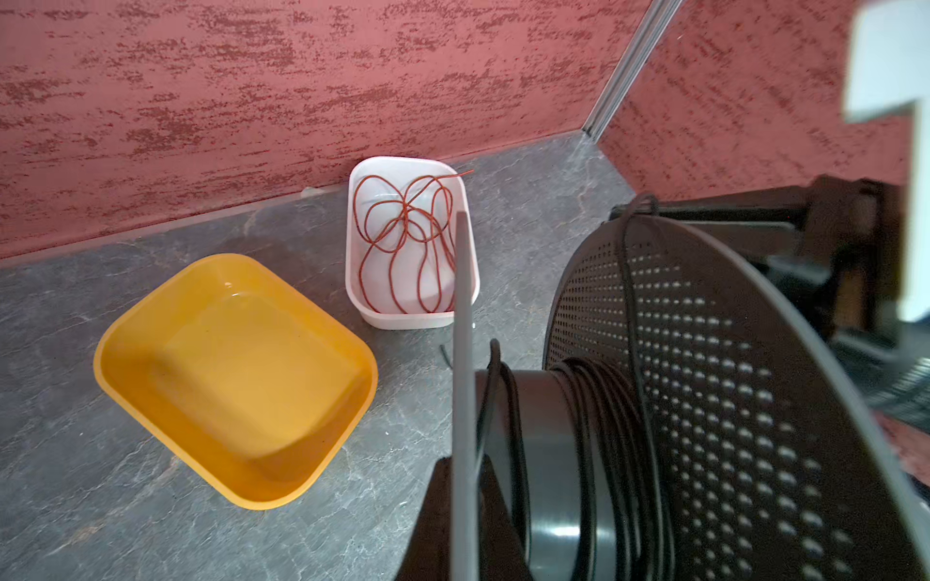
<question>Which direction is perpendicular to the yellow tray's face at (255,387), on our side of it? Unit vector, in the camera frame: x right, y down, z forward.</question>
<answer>[0.21, -0.45, -0.87]</answer>
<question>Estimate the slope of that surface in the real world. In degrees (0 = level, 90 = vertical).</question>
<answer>1°.</answer>
